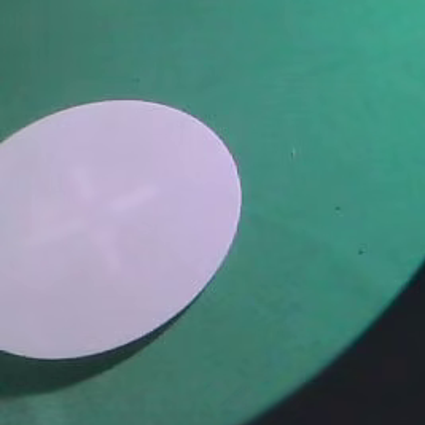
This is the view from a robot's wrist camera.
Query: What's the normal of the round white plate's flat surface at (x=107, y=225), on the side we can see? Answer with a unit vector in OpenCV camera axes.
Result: [-0.20, -0.45, -0.87]
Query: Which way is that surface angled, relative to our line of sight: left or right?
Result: left
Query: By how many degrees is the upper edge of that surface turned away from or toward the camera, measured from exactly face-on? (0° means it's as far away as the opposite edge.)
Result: 28 degrees away
